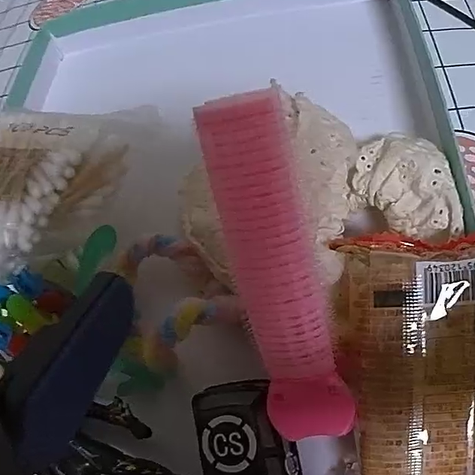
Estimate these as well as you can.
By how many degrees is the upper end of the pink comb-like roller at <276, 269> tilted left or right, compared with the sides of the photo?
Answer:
14 deg left
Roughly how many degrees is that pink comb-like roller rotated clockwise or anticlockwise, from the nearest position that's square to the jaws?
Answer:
11 deg anticlockwise
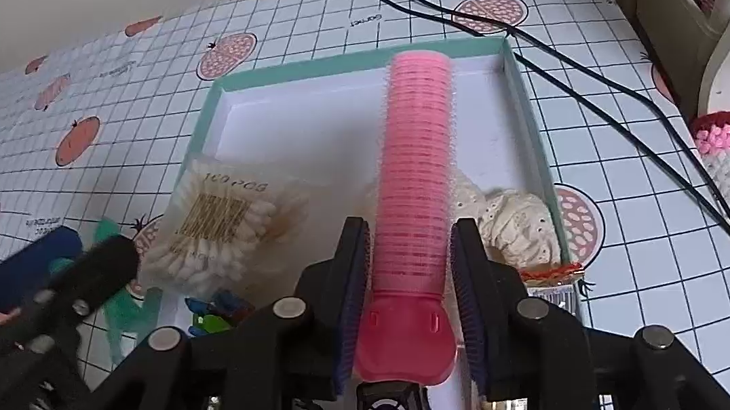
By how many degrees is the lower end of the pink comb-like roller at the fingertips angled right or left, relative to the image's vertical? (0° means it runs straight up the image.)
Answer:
4 deg left
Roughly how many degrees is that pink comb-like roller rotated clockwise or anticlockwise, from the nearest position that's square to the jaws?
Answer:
6 deg clockwise
